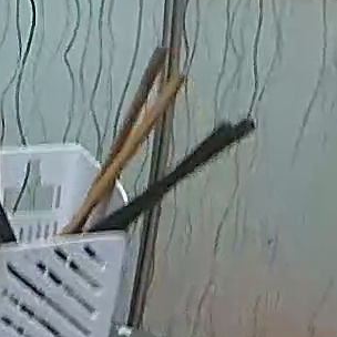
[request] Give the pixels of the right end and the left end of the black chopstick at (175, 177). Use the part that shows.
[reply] (249, 115) and (98, 238)
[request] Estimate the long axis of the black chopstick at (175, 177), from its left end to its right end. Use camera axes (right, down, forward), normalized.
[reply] x=0.70, y=-0.56, z=-0.44
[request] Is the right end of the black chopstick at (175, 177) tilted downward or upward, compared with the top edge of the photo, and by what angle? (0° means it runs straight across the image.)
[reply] Up by 39 deg
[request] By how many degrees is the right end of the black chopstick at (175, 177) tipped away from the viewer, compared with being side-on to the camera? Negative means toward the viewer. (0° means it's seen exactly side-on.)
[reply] -27
